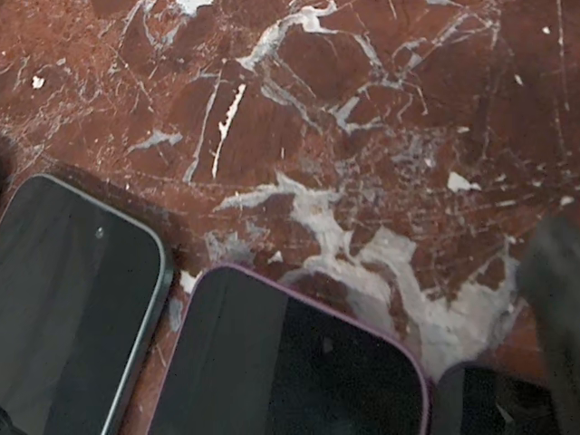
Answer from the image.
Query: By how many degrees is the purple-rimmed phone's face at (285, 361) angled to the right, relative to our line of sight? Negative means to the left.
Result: -18
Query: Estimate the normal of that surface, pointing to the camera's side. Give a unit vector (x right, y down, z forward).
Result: x=-0.30, y=-0.15, z=-0.94
